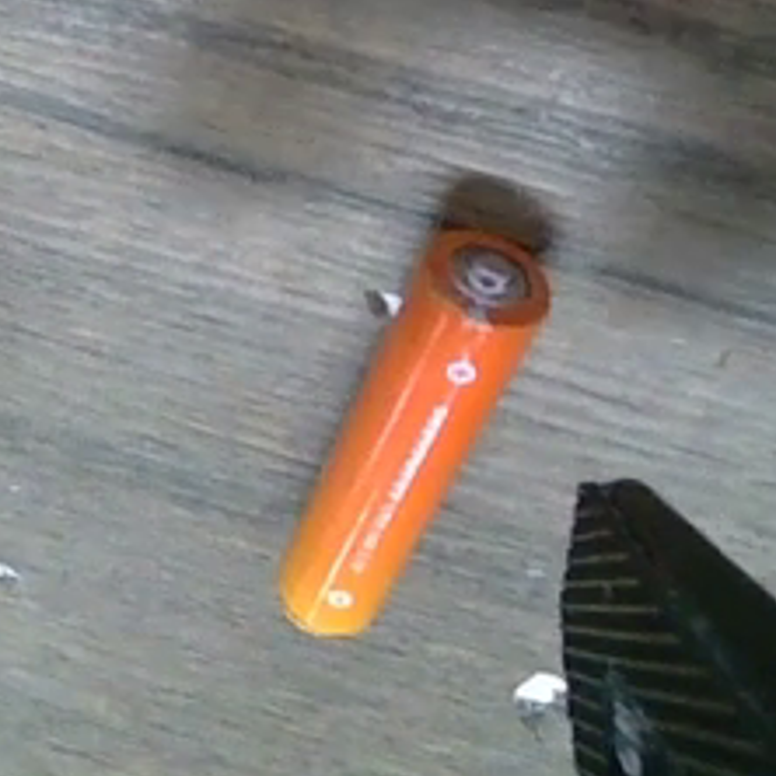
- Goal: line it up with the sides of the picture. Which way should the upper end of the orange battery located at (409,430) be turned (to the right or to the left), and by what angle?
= turn it 26 deg left
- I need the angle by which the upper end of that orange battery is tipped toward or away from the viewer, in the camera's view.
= 47 deg toward
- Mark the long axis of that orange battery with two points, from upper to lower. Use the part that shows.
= (503,238) and (309,632)
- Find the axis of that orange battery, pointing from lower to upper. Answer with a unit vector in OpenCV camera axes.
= (0.31, -0.64, -0.70)
